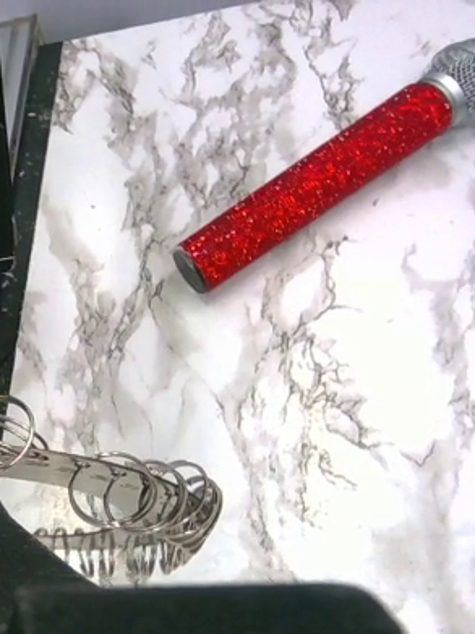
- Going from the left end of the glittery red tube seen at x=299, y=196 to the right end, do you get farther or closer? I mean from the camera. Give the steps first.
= Ends: right x=446, y=97; left x=183, y=274
Axis, left to right (right, down, forward): [0.78, -0.55, 0.30]
Result: Farther.
